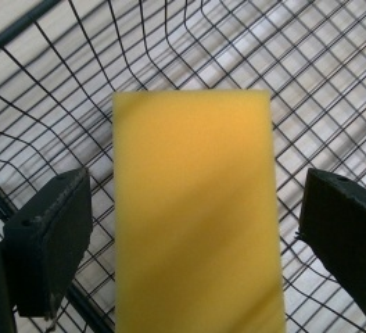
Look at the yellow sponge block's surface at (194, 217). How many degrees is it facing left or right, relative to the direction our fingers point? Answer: 3 degrees right
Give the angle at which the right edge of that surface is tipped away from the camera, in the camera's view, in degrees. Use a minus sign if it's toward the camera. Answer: 7
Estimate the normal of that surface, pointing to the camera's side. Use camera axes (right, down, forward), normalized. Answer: x=0.09, y=-0.13, z=-0.99
